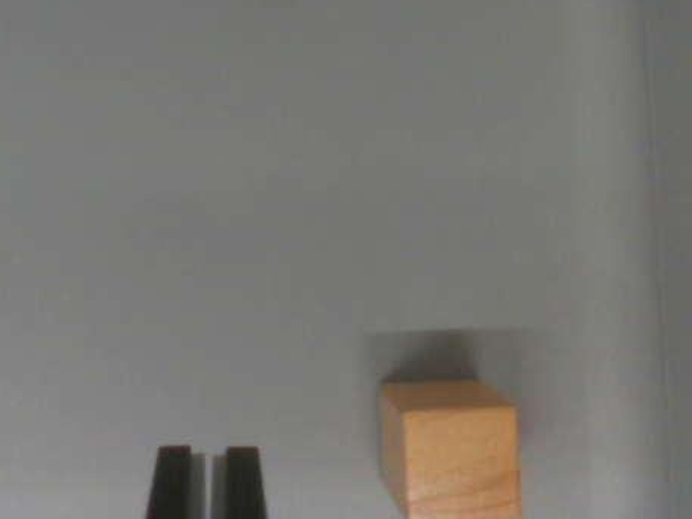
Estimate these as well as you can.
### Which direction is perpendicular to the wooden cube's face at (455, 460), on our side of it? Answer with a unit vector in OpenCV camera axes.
[0.18, 0.13, -0.98]

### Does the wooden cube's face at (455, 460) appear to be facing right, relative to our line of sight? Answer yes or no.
Yes.

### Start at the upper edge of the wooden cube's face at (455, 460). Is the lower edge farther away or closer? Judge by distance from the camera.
Farther away.

